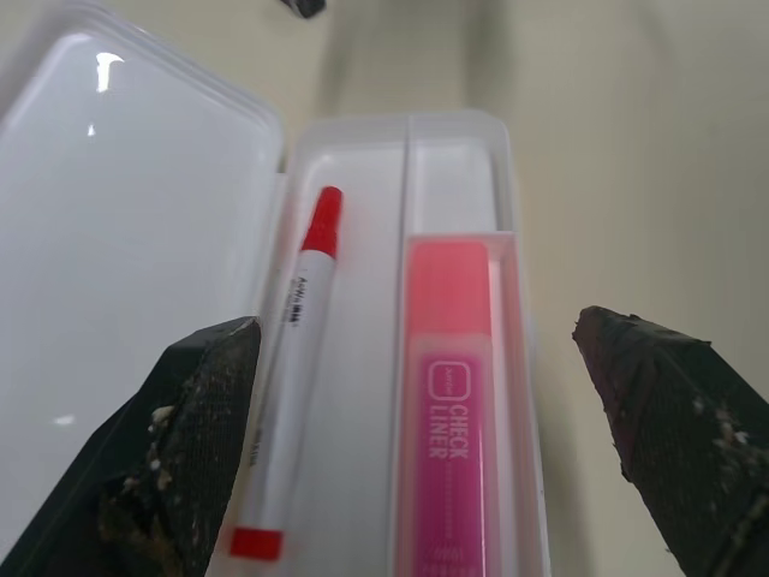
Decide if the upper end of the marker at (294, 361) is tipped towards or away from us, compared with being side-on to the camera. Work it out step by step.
Ends: upper (330, 186); lower (254, 559)
Axis, lower to upper (right, down, forward): x=0.11, y=-0.88, z=0.47
Result: away from us

